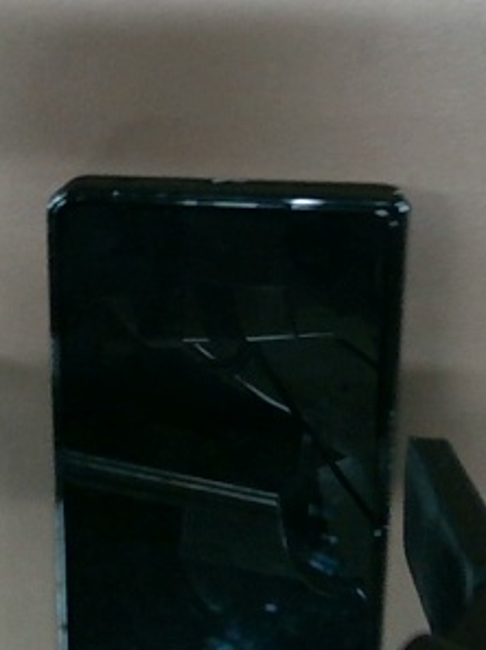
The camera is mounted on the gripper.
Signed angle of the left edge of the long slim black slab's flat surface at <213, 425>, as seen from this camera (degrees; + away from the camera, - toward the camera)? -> 5
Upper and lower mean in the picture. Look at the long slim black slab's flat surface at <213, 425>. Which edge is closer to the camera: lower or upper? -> upper
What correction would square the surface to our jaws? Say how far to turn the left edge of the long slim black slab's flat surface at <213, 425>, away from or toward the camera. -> turn it 4° toward the camera
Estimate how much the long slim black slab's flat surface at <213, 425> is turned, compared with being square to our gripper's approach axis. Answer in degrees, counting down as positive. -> 7
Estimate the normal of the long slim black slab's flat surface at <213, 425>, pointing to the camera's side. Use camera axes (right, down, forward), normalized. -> [-0.04, 0.41, -0.91]
